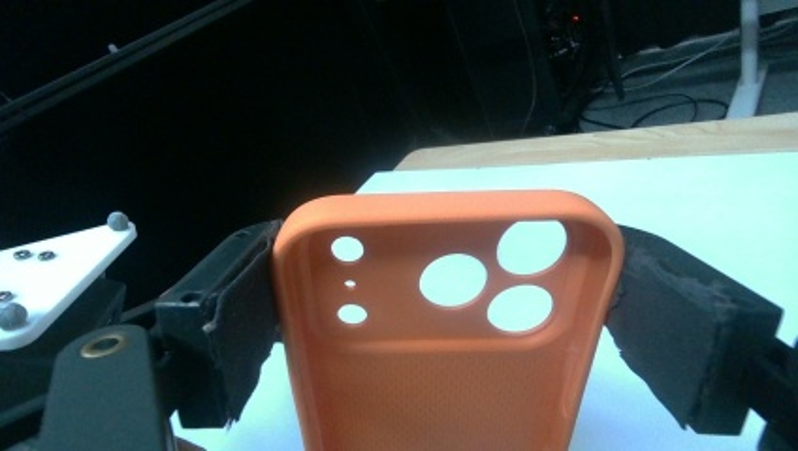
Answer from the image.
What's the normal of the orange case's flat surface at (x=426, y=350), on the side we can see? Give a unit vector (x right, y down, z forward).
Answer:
[-0.02, 0.31, -0.95]
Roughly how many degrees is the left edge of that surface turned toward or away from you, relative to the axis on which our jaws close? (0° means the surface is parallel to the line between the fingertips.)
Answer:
1° away from me
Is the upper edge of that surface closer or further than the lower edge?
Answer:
closer
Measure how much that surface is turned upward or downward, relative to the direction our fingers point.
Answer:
0°
